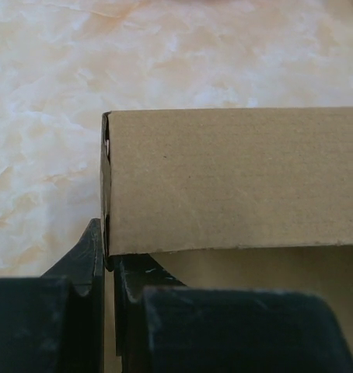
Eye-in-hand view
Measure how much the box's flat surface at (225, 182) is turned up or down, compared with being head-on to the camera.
Up by 28 deg
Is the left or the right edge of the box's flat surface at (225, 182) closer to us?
Left
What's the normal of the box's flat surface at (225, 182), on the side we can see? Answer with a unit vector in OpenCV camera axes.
[0.19, -0.43, -0.88]
